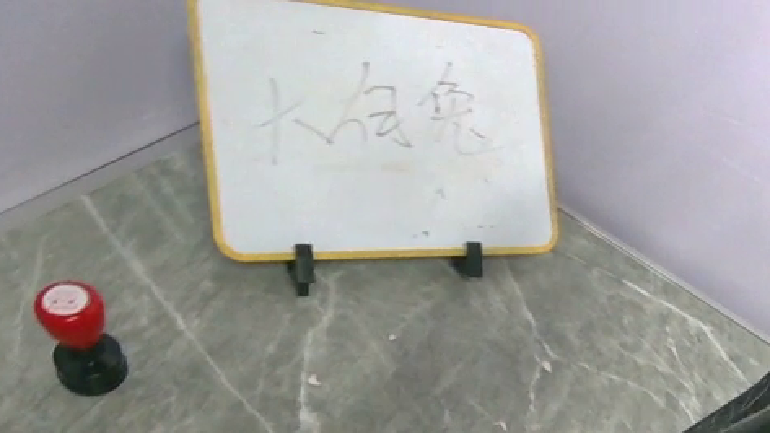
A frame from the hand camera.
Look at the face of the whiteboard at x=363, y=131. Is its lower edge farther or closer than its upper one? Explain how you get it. Normal (right, down, forward): x=0.25, y=-0.25, z=-0.94
Result: Closer
